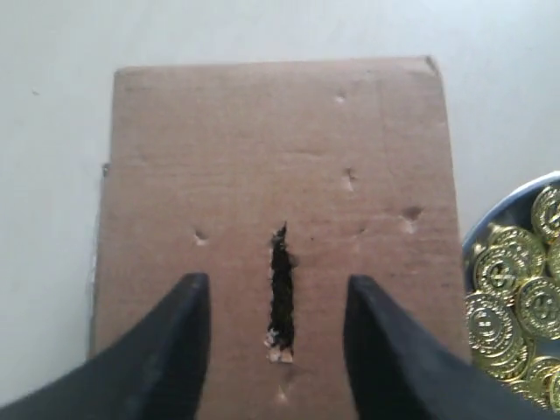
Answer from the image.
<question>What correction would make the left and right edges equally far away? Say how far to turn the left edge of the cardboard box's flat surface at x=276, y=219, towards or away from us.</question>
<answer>Turn it towards us by 3°.</answer>
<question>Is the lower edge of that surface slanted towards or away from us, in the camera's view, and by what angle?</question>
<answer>Towards by 10°.</answer>
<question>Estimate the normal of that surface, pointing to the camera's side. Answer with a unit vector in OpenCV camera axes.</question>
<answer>(-0.05, -0.19, -0.98)</answer>
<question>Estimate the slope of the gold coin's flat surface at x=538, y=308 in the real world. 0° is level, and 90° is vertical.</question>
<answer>1°.</answer>
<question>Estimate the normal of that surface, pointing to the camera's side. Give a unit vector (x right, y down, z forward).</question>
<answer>(-0.03, -0.18, -0.98)</answer>
